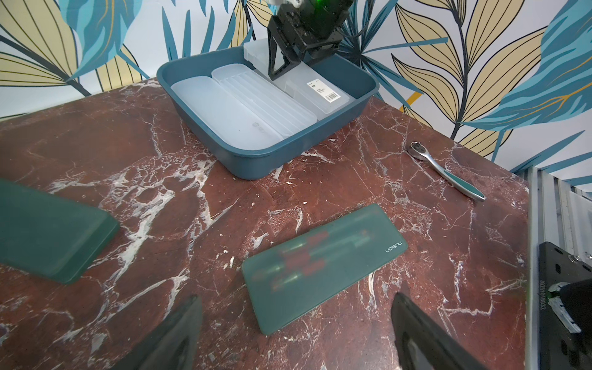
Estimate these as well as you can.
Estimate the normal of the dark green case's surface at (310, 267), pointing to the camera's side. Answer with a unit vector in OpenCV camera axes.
x=0.18, y=-0.56, z=-0.81
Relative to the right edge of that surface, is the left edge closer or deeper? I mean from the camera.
closer
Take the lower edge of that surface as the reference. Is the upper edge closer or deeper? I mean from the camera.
deeper
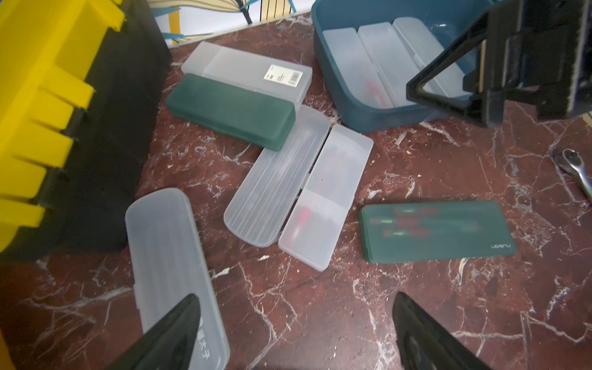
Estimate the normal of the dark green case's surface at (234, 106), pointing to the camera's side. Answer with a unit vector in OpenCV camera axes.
x=-0.03, y=-0.40, z=-0.92
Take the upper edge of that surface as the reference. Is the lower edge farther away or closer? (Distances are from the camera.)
closer
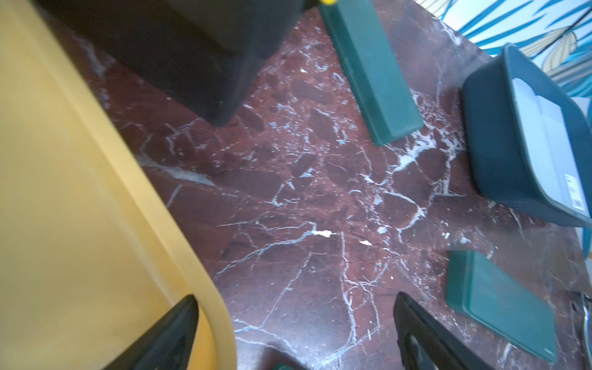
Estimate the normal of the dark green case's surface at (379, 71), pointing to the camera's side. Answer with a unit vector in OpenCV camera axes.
x=0.41, y=-0.22, z=-0.89
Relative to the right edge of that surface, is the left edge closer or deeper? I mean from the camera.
closer
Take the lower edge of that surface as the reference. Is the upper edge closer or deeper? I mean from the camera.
deeper
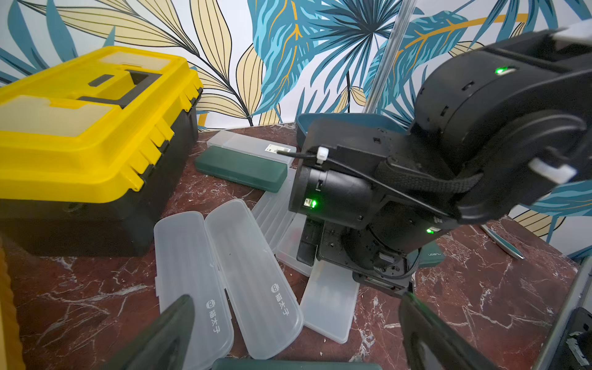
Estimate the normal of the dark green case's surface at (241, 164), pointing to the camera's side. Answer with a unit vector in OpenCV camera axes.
x=0.07, y=-0.76, z=-0.65
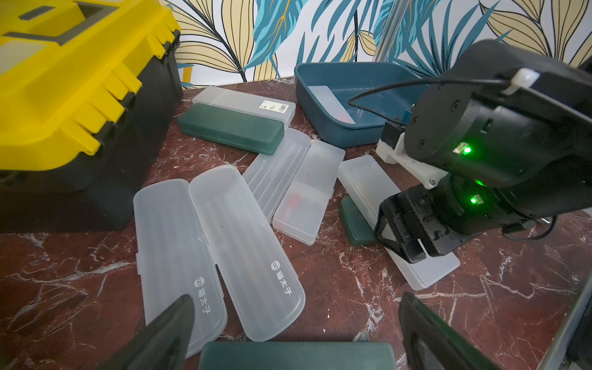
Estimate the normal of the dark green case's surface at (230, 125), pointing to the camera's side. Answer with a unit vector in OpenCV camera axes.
x=0.04, y=-0.65, z=-0.76
